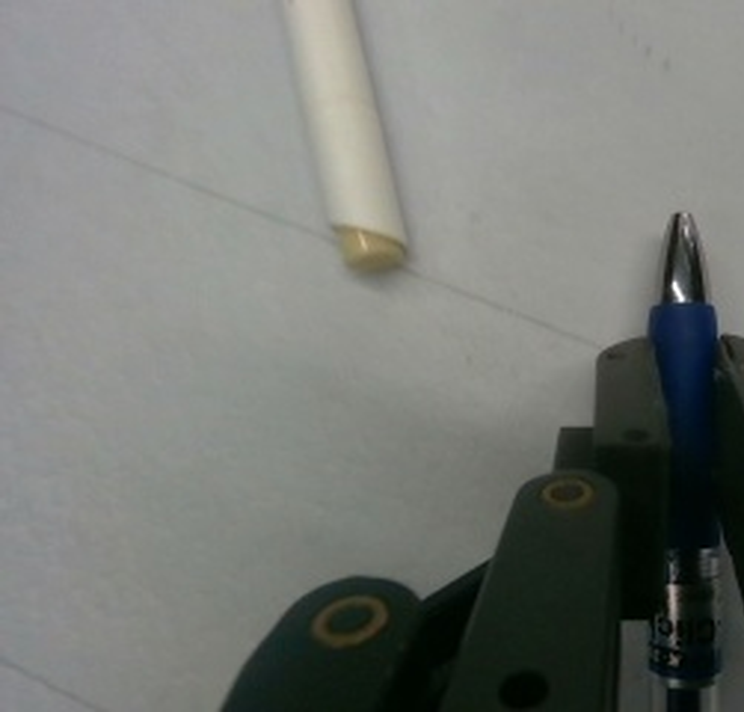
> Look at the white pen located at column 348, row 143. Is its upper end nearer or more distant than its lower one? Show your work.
Ends: upper column 313, row 0; lower column 379, row 268
Axis, lower to upper (right, down, forward): [-0.22, -0.95, 0.23]
Result: More distant
